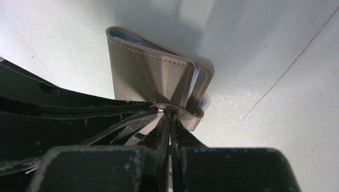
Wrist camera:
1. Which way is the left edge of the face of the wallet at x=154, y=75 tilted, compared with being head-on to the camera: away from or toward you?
Away from me.
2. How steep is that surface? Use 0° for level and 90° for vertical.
6 degrees.
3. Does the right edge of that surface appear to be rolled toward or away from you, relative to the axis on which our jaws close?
Toward me.
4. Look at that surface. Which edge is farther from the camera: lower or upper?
The lower edge.
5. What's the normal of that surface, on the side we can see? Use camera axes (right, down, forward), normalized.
[-0.34, 0.65, -0.68]
